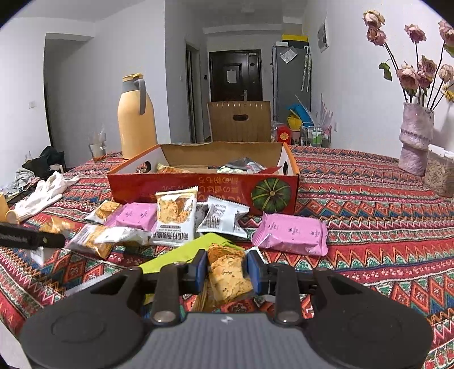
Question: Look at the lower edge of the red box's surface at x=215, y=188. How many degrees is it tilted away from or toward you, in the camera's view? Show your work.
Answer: Normal (right, down, forward): x=-0.16, y=0.43, z=-0.89
Result: 28° away

